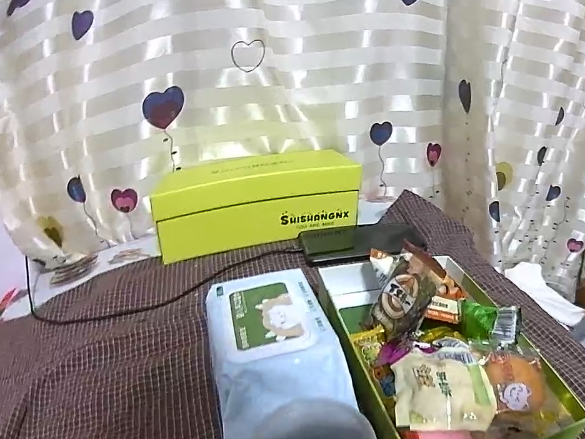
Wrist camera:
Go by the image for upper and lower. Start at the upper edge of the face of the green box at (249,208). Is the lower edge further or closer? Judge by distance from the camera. Further
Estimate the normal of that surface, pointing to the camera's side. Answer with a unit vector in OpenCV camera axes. x=0.19, y=0.30, z=-0.94
